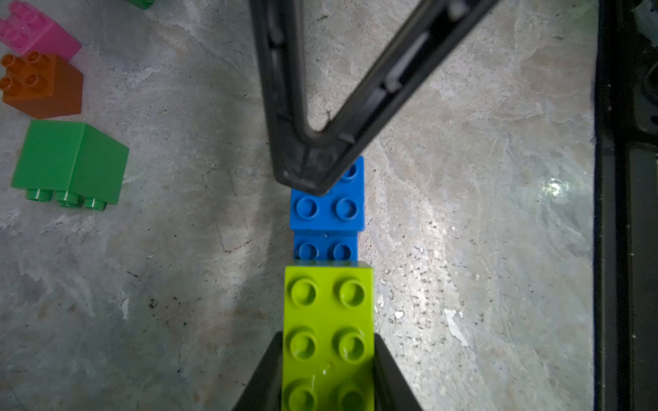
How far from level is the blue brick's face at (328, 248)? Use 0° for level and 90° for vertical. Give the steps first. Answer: Normal (right, down, forward): [0.07, -0.26, -0.96]
Up: [0.01, -0.23, -0.97]
Result: 4°
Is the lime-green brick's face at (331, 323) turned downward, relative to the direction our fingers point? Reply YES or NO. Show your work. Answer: Normal (right, down, forward): [0.03, -0.16, -0.99]
Fingers: [-0.02, -0.44, 0.90]
Result: NO
